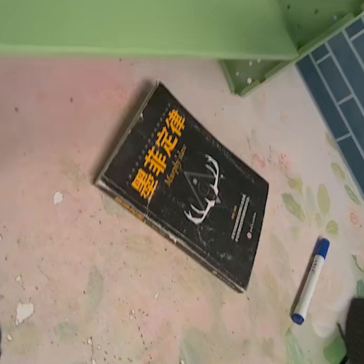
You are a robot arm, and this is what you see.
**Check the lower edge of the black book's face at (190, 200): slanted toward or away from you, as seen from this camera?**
Toward.

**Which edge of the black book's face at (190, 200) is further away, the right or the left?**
Right.

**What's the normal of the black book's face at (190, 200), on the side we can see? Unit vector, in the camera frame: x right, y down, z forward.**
[0.56, -0.29, -0.78]

